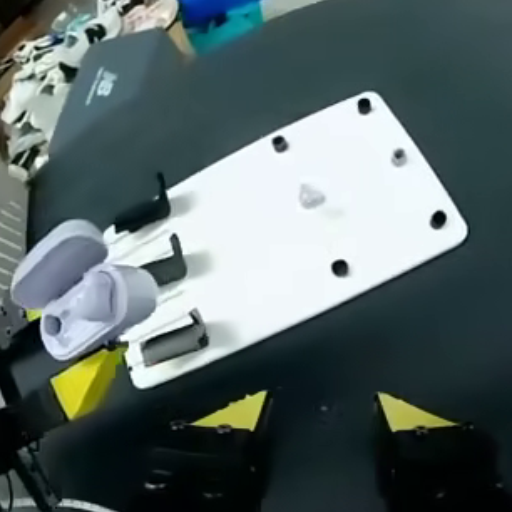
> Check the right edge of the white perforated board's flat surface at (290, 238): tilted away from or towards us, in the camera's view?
Towards.
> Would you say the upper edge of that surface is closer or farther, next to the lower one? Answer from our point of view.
Farther.
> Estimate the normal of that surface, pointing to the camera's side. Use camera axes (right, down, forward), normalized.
x=-0.34, y=-0.27, z=-0.90
